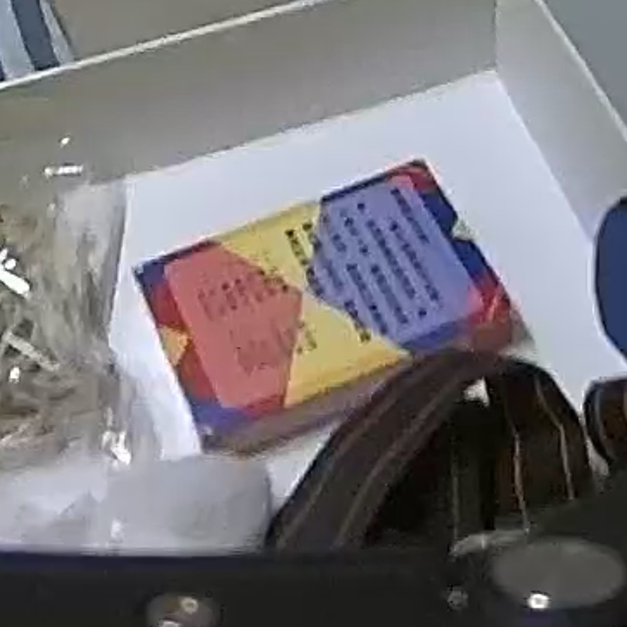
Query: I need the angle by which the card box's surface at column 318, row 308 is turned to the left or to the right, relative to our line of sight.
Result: 6° left
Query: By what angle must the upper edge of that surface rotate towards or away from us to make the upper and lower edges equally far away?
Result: Turn it 31° towards us
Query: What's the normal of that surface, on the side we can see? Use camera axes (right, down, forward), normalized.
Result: [-0.09, -0.52, -0.85]
